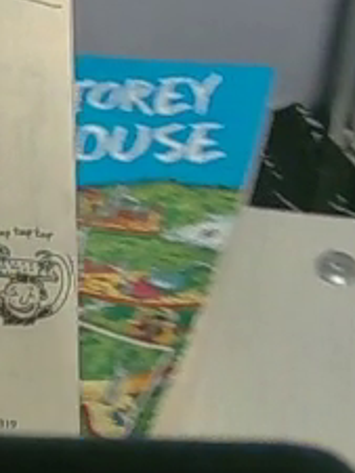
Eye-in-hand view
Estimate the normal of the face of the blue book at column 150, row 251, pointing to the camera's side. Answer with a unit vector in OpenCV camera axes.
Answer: x=0.03, y=-0.47, z=-0.88
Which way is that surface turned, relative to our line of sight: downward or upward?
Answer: upward
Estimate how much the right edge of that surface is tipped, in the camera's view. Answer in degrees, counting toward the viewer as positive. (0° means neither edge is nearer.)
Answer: 0
